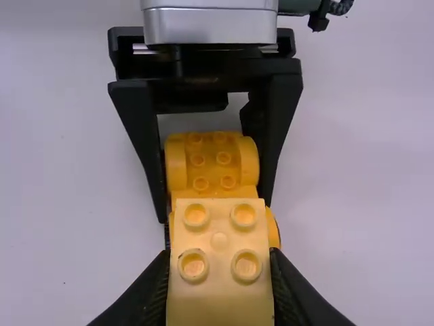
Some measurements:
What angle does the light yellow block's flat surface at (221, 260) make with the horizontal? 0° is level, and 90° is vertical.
2 deg
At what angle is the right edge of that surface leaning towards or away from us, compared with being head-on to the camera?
4 deg away
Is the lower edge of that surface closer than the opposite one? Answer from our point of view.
yes
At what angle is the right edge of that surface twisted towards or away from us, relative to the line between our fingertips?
4 deg away
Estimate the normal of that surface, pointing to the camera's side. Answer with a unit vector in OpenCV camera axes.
(0.06, -0.51, -0.86)
